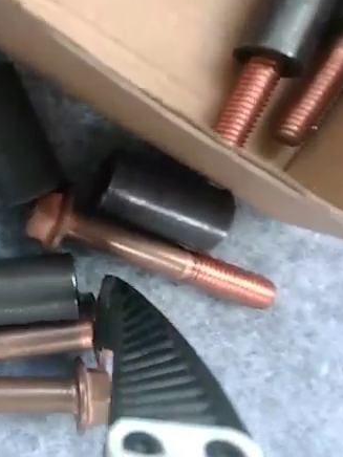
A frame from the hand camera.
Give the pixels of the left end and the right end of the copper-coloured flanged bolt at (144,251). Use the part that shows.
(31,211) and (274,298)

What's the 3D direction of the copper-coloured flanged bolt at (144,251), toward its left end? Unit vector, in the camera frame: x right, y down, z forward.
(-0.85, -0.32, -0.42)

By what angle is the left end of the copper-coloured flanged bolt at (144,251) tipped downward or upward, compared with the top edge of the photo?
20° up.

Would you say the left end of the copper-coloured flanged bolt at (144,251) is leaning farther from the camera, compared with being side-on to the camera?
Nope.

